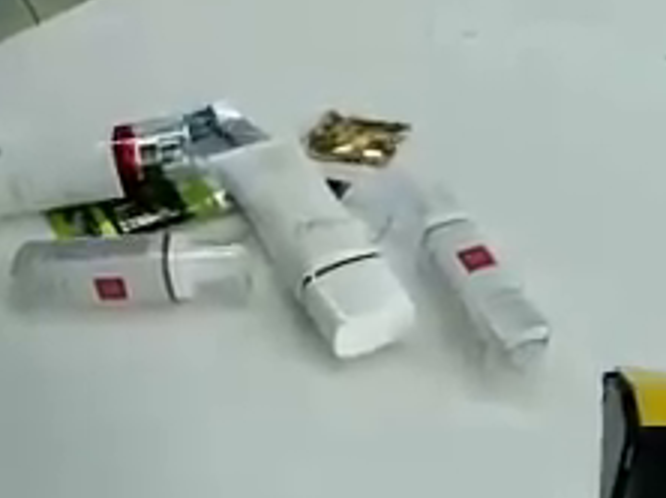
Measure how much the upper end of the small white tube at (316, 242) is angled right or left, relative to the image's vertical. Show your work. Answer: Ends: upper (245, 136); lower (387, 347)
Result: left by 34 degrees
